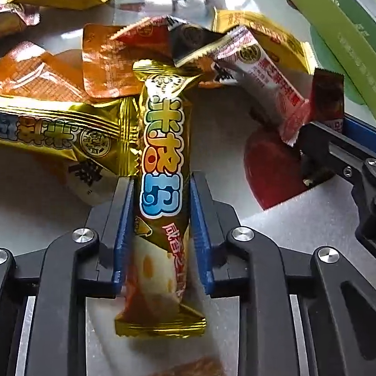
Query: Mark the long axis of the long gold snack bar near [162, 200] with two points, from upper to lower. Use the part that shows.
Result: [168, 60] and [154, 337]
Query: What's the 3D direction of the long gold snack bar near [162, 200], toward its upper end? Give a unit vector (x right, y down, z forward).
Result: [0.02, -0.98, 0.20]
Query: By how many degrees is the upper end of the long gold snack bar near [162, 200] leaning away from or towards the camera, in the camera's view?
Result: Away from the camera by 12°
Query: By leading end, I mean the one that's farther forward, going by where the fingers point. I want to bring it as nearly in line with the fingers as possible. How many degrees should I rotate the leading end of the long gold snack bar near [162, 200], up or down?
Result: Turn it down by 47°
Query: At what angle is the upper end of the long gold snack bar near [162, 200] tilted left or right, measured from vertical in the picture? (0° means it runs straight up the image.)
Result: Right by 3°
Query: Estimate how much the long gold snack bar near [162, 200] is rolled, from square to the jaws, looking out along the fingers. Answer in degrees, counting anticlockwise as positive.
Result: -4
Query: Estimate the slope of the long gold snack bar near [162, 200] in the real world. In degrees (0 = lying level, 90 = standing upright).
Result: 4°
